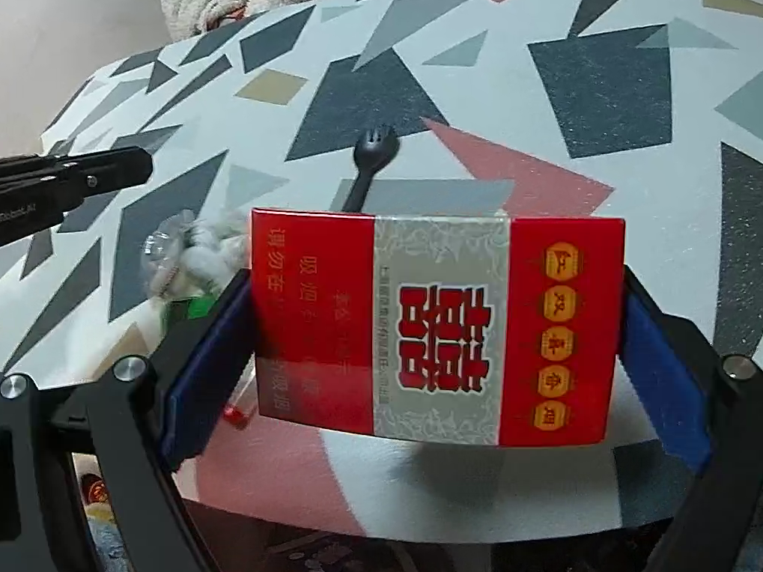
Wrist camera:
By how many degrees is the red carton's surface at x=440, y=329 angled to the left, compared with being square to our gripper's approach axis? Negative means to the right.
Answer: 9
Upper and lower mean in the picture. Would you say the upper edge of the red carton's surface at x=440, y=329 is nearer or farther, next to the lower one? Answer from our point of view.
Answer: Nearer
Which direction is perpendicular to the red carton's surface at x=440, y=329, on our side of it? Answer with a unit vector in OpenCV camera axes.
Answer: [-0.25, 0.12, -0.96]
